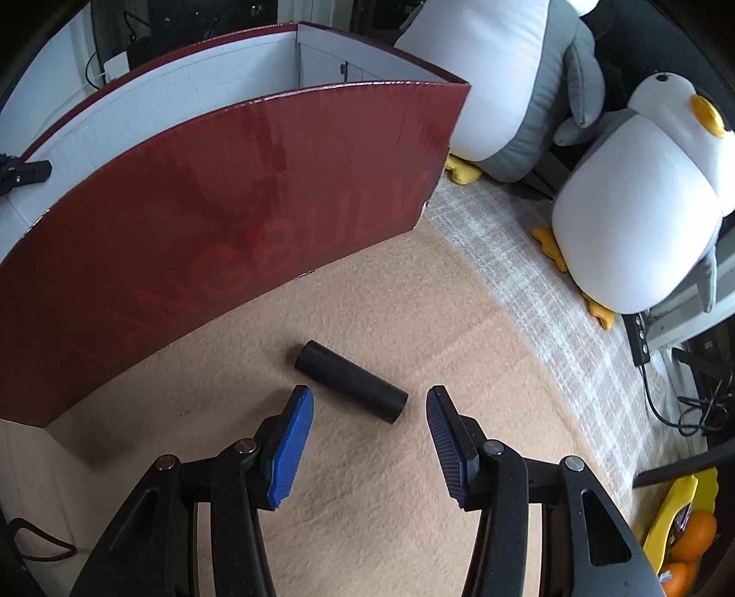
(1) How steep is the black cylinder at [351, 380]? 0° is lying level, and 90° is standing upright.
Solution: 1 deg.
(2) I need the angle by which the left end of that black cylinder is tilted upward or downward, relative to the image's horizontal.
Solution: Upward by 31 deg.
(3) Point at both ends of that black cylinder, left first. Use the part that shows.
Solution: [301, 349] and [402, 410]
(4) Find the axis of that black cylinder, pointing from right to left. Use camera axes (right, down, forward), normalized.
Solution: (-0.86, -0.49, 0.13)
